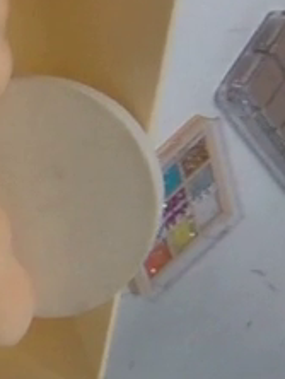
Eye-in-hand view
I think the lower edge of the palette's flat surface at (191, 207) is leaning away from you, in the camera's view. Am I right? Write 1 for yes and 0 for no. 1
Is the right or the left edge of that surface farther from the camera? Right
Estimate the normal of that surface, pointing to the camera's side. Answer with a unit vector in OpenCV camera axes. [0.78, 0.28, -0.55]
